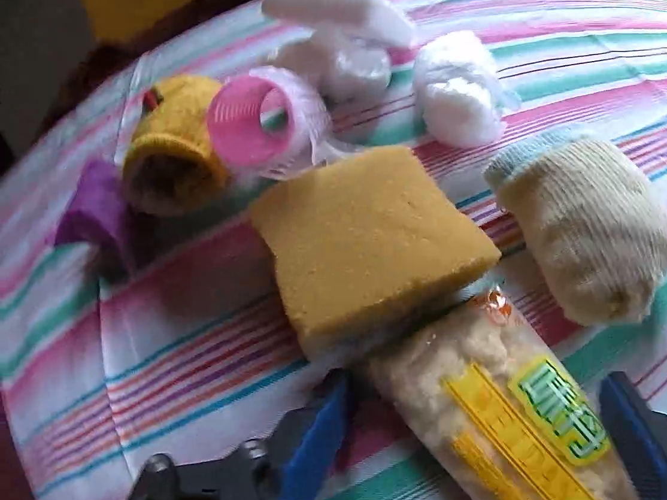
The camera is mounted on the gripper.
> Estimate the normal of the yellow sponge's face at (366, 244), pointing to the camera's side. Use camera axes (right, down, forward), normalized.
[-0.17, -0.46, -0.87]
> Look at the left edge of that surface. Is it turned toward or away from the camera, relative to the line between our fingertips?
Toward
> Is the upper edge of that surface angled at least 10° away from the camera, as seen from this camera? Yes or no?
Yes
